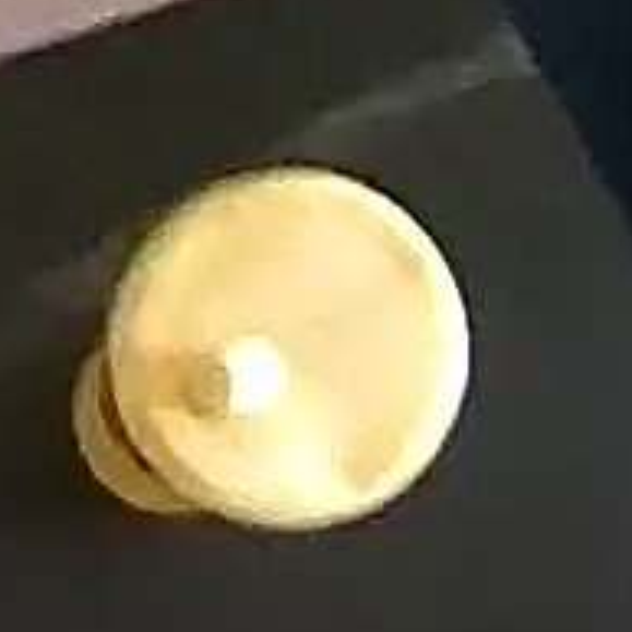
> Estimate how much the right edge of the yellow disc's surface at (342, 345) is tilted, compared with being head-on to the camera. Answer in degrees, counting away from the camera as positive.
19
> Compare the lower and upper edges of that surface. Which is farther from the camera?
upper
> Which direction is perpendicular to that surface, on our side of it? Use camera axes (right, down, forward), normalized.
x=0.31, y=-0.17, z=-0.94
